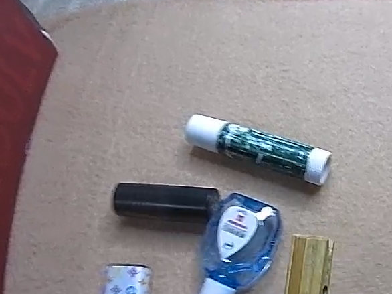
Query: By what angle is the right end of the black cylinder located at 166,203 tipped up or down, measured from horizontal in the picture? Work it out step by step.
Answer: Ends: right 219,207; left 112,198
Result: 5° down
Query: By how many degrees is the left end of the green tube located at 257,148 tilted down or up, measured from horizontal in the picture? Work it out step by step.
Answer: Ends: left 184,126; right 329,170
Result: 17° up
